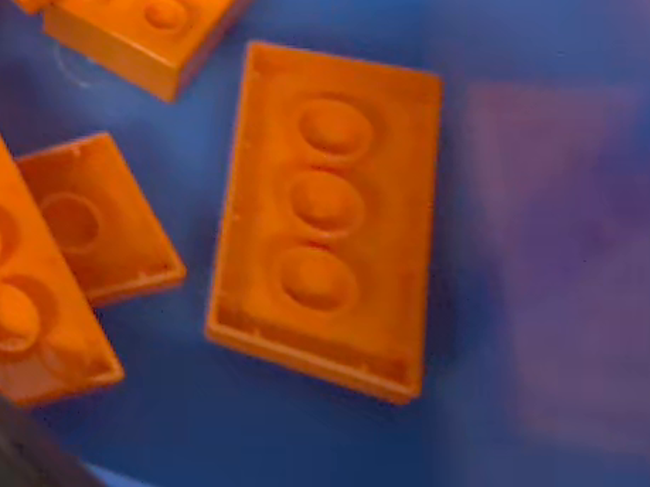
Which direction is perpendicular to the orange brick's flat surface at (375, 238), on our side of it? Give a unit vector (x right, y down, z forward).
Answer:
[0.07, -0.29, -0.95]
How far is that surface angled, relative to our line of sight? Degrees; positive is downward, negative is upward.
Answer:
-17
